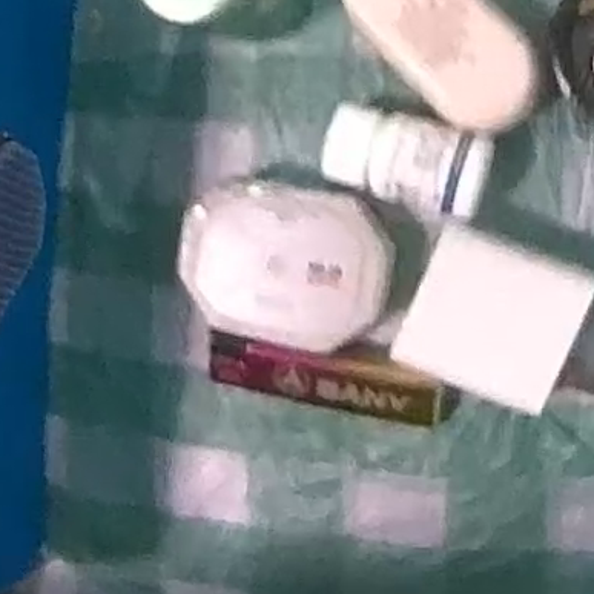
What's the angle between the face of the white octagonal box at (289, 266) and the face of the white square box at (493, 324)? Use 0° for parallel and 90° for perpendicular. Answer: 1°
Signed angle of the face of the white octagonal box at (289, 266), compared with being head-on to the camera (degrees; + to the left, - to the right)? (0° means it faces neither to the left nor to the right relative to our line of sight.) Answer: 16
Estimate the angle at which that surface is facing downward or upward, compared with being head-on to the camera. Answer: down by 8°
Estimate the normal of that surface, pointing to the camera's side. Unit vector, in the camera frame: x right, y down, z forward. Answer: x=-0.27, y=0.16, z=-0.95
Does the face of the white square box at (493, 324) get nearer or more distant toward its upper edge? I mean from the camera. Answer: nearer
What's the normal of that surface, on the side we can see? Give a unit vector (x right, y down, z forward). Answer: x=-0.25, y=0.17, z=-0.95
